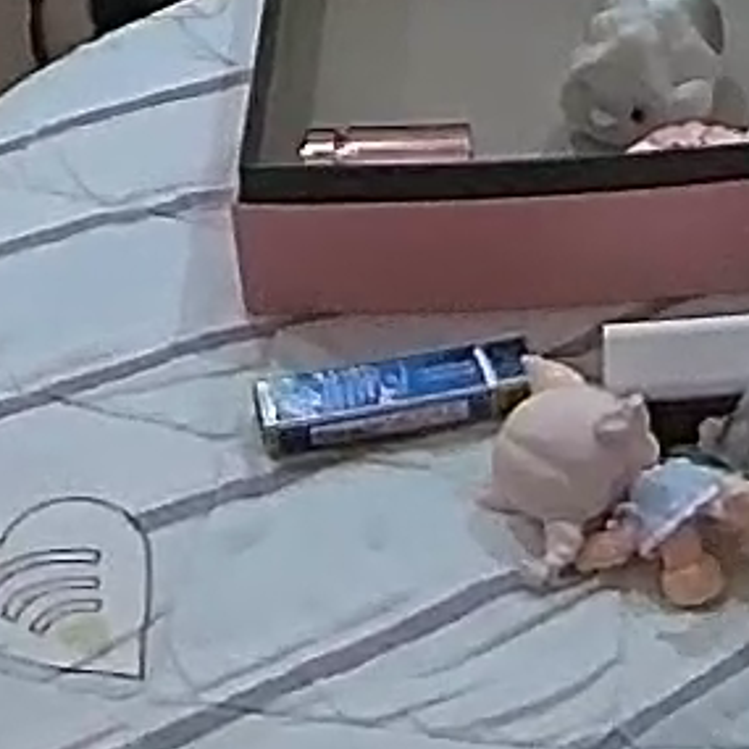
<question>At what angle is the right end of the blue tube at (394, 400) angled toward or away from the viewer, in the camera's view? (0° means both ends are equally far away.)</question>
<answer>7 deg away</answer>
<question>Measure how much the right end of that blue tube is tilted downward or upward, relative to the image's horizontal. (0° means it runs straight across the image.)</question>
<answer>11 deg up</answer>
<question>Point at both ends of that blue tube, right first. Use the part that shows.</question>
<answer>(533, 370) and (254, 424)</answer>
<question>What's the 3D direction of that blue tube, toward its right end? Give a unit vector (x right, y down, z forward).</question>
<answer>x=0.97, y=-0.20, z=0.12</answer>
